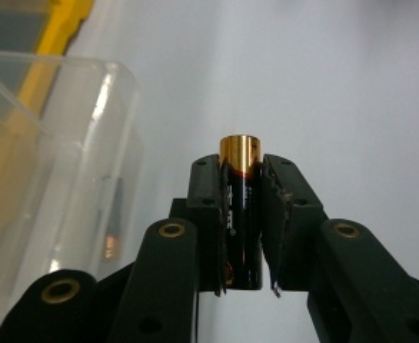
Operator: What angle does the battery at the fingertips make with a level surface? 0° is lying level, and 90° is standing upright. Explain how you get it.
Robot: Ends: lower (243, 289); upper (239, 135)
Axis, upper to lower (right, down, forward): [0.00, 0.97, -0.24]
Up: [-0.08, -0.37, -0.92]
Result: 8°
